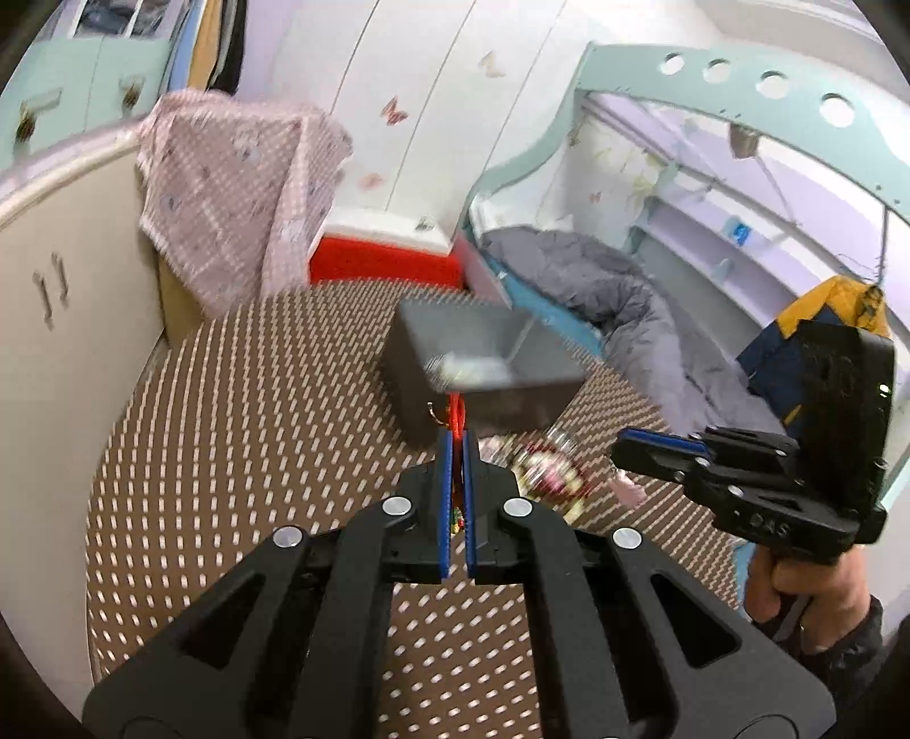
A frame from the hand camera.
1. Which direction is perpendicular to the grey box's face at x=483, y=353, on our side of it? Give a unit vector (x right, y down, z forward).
x=0.34, y=-0.73, z=-0.60
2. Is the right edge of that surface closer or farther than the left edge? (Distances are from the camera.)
farther
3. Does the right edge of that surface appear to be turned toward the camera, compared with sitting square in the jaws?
no
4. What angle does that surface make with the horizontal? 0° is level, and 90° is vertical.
1°
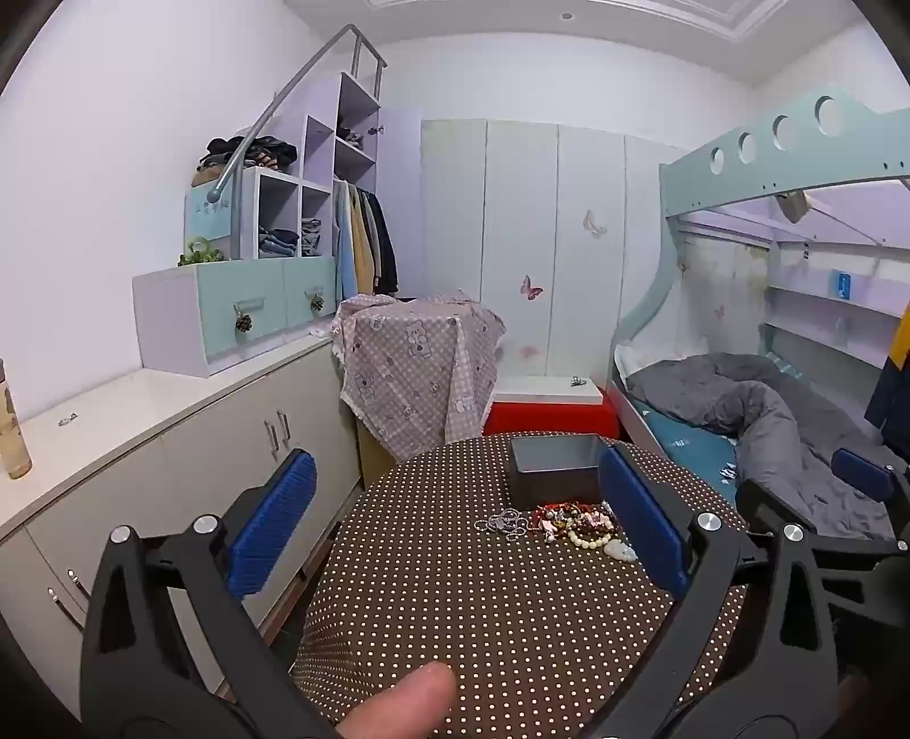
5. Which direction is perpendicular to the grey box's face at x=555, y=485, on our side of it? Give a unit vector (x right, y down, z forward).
x=-0.01, y=0.27, z=-0.96
